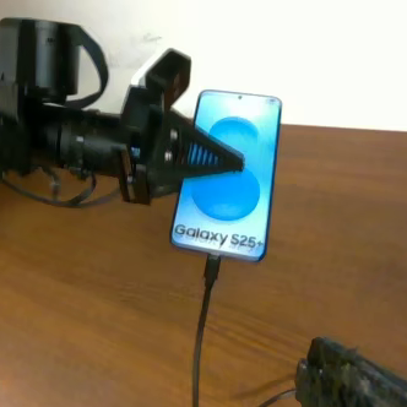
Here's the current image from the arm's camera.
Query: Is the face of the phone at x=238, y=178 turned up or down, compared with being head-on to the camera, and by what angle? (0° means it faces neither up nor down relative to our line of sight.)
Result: 25° up.
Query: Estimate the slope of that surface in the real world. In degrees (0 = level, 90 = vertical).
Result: 27°.
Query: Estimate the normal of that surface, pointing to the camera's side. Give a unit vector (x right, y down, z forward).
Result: [0.06, -0.36, -0.93]
